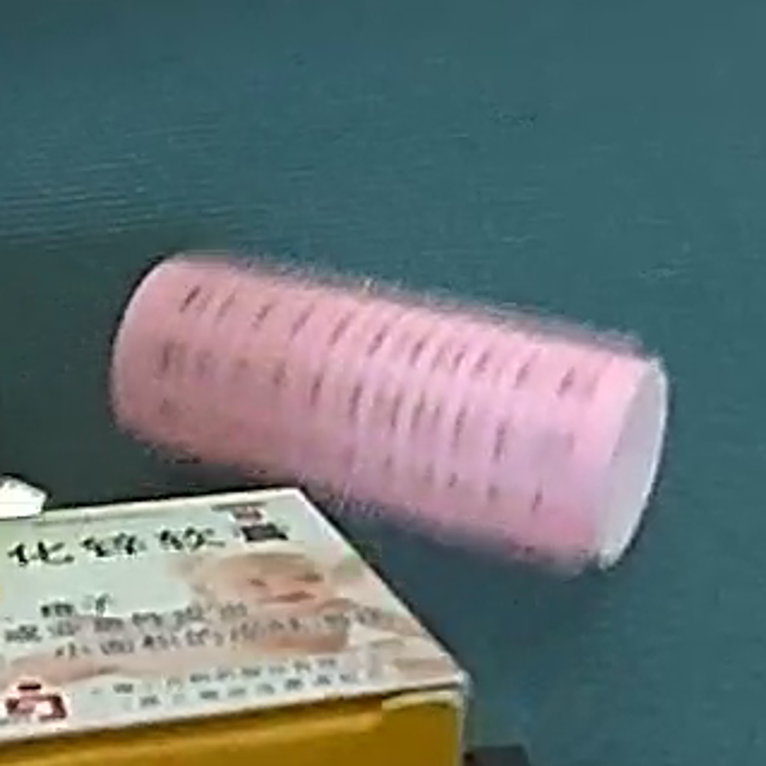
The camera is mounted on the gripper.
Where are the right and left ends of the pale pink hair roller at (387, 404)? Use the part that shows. (655, 478) and (117, 332)
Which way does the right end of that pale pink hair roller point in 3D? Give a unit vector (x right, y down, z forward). x=0.89, y=0.23, z=-0.40
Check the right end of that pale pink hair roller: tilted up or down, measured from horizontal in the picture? Down.
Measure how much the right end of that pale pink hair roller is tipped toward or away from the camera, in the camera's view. 24° toward.
